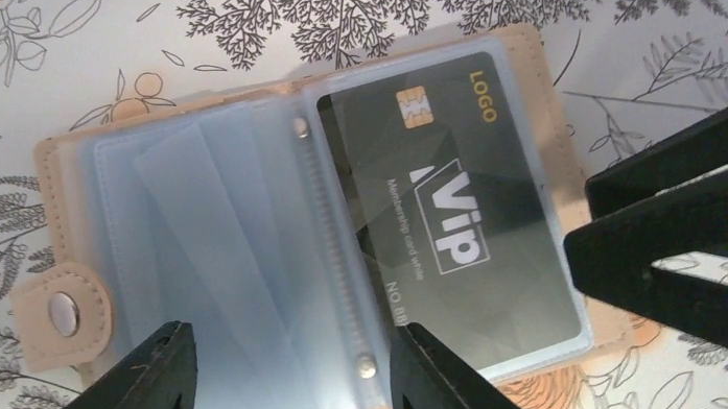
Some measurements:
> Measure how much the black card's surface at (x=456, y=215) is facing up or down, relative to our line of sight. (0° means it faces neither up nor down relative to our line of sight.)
up by 1°
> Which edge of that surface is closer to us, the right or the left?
the left edge
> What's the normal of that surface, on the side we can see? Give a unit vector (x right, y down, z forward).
(0.22, -0.04, -0.98)
